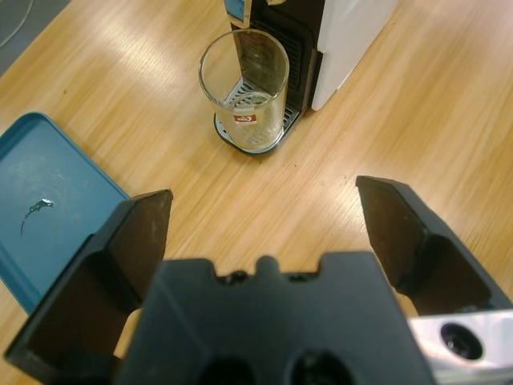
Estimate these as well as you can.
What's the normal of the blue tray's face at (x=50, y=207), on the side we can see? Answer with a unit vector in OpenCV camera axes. x=-0.07, y=-0.24, z=-0.97
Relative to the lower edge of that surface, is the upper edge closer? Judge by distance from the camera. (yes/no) No
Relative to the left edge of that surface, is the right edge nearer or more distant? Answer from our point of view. Nearer
